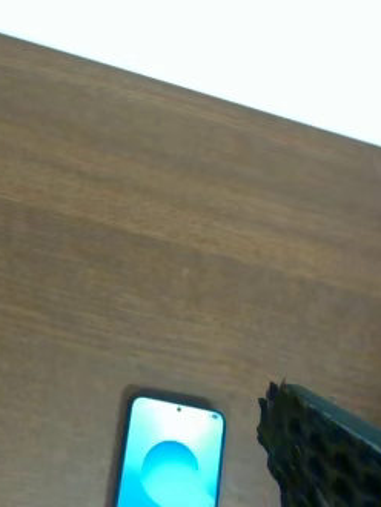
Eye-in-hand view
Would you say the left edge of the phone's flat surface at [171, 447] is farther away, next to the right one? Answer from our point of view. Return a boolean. false
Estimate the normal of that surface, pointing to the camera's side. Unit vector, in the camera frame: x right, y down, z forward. [0.38, -0.20, -0.90]
